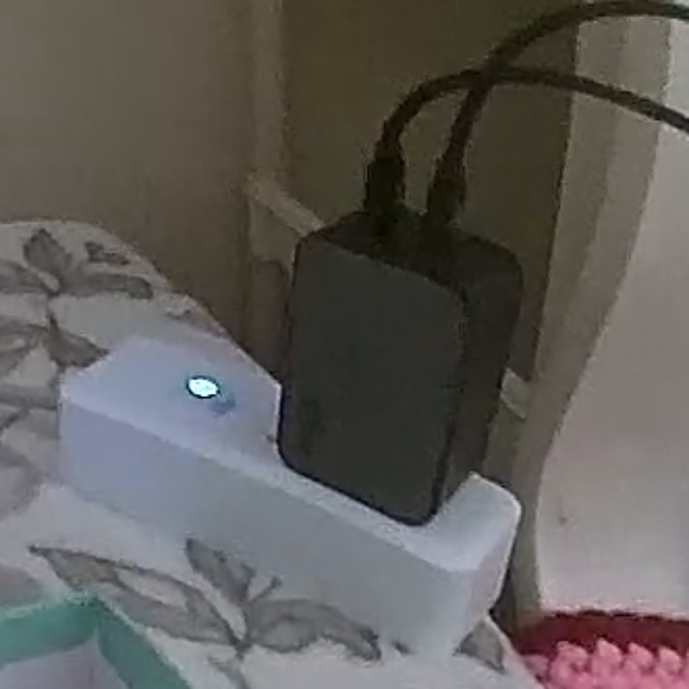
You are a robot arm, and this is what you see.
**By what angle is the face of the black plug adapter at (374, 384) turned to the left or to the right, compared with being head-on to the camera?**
to the left by 25 degrees

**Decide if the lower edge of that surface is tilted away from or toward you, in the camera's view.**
away from me

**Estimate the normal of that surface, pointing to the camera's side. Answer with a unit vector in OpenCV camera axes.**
(-0.40, 0.37, -0.84)

